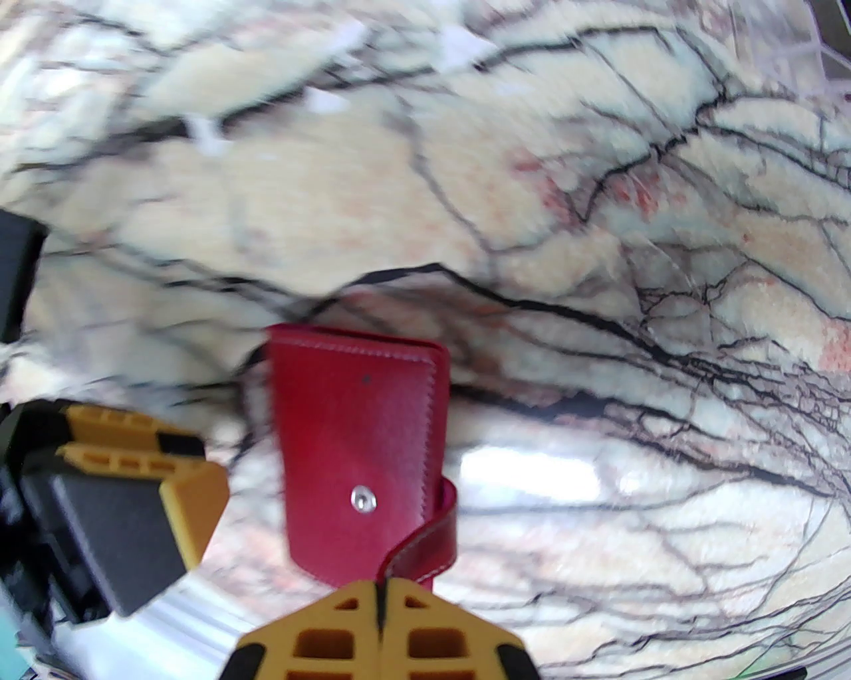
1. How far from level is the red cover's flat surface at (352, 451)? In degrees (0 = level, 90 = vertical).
19 degrees
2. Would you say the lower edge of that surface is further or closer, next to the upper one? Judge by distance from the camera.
Further
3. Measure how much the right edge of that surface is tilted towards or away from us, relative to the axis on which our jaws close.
Towards by 35 degrees
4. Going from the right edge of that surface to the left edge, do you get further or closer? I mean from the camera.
Further
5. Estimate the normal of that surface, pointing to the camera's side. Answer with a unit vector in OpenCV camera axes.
x=-0.50, y=0.15, z=-0.85
